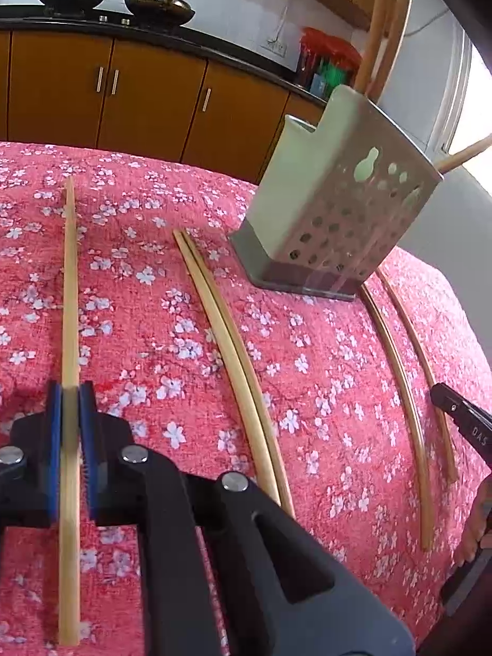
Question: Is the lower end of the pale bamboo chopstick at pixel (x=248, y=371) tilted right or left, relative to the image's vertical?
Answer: right

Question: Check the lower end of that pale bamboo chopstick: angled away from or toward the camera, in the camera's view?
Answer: toward the camera

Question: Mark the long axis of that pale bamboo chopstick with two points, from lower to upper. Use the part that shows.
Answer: (x=289, y=519) and (x=184, y=229)

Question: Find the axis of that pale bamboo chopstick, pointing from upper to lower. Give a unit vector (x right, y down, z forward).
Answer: (0.38, 0.80, -0.46)

